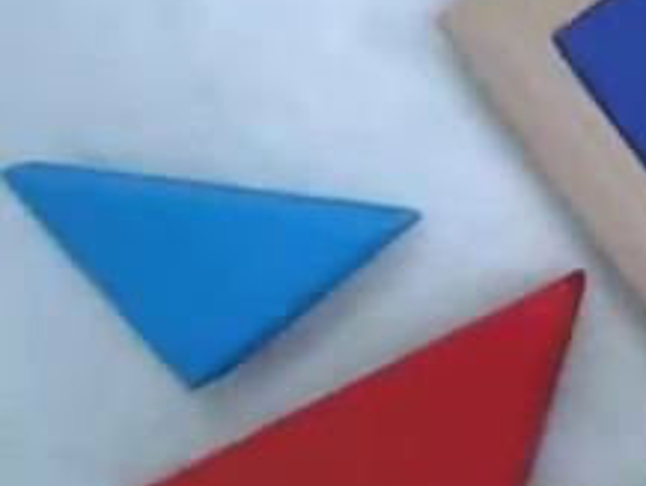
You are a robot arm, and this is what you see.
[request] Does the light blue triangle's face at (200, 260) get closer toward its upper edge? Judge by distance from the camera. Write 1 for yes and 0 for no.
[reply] 1
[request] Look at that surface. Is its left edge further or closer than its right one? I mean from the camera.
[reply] further
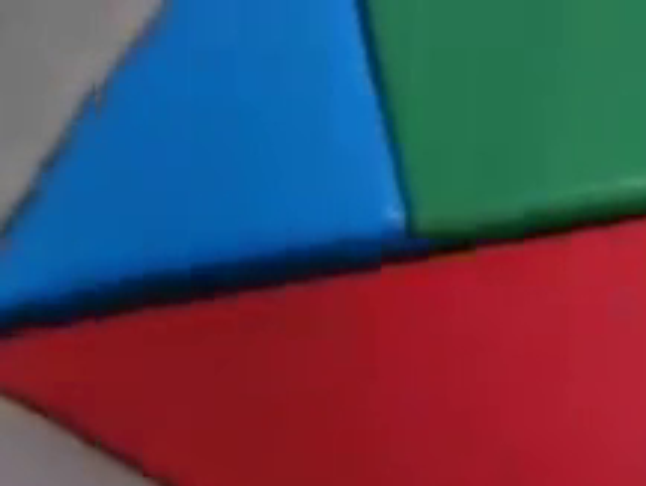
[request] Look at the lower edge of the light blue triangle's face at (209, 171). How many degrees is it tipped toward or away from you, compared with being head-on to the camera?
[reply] 23 deg toward me
